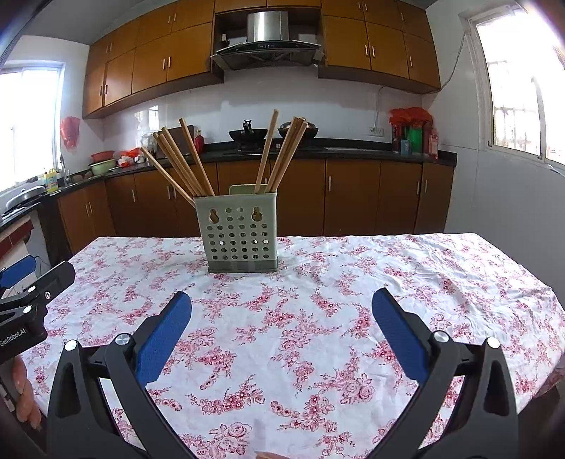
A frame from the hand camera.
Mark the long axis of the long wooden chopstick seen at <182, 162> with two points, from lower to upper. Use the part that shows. <203, 197> and <163, 127>
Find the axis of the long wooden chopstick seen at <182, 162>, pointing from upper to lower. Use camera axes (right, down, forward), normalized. (0.25, 0.65, 0.72)
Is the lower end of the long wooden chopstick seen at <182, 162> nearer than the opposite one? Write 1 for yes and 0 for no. 0
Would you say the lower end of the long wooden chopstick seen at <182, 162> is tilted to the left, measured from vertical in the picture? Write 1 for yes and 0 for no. 0
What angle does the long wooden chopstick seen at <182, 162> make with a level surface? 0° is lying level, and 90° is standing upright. 62 deg
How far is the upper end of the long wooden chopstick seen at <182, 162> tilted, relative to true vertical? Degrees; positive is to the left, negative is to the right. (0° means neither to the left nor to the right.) 24
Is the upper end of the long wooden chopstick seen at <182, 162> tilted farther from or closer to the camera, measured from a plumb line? Closer to the camera
